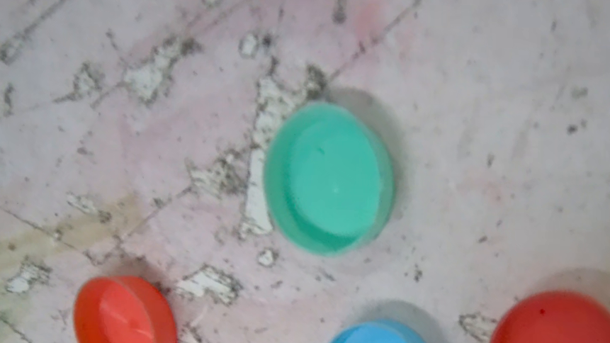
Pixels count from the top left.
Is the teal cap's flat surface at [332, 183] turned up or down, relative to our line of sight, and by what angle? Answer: 1 deg down
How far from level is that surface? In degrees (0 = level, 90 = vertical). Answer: 5 deg
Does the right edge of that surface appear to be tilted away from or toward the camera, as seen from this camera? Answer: Toward the camera
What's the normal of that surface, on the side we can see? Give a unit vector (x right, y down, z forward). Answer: x=-0.52, y=0.01, z=-0.86
